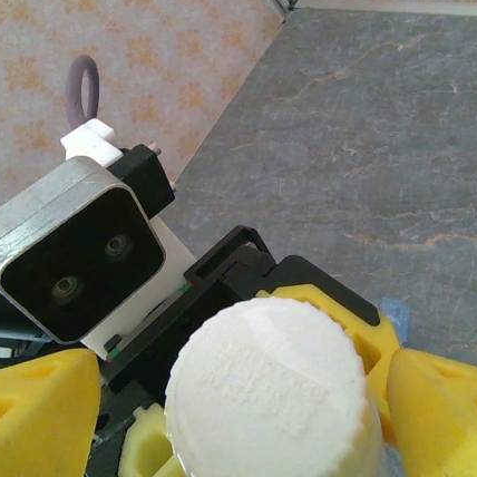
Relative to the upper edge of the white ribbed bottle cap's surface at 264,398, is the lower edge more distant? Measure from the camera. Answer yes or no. no
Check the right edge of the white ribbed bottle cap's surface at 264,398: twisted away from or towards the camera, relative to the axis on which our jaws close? towards the camera
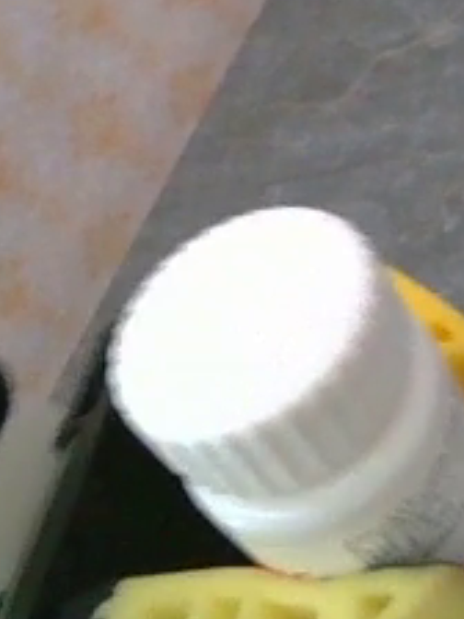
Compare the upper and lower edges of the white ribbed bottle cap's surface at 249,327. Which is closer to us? the lower edge
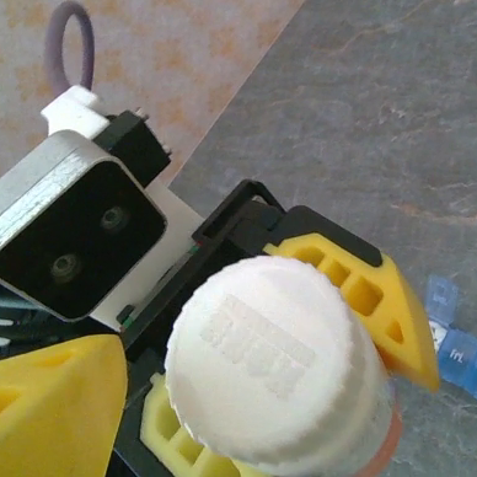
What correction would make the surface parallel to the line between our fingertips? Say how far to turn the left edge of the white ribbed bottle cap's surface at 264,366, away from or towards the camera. turn it towards the camera by 8 deg
